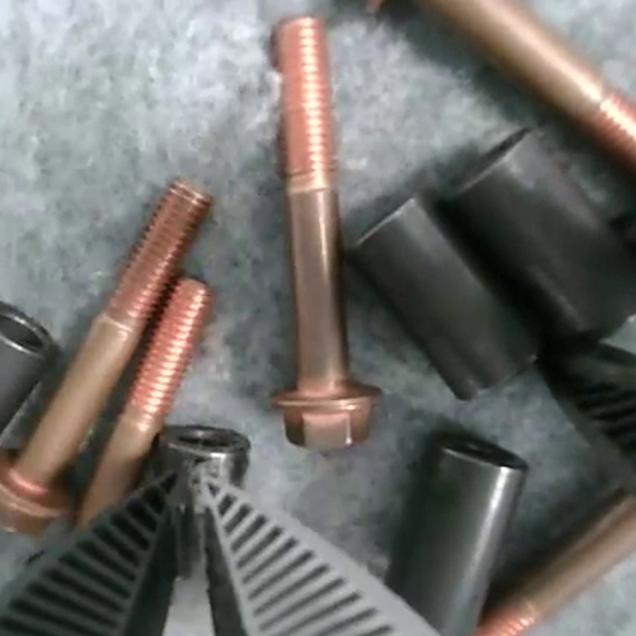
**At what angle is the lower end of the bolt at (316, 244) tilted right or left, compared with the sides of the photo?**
4 degrees right

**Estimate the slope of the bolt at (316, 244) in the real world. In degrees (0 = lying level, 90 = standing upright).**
4 degrees

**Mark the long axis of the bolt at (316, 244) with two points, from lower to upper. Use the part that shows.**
(330, 449) and (300, 17)

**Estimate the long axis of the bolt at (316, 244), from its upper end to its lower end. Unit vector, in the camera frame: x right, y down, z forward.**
(0.07, 0.99, 0.13)

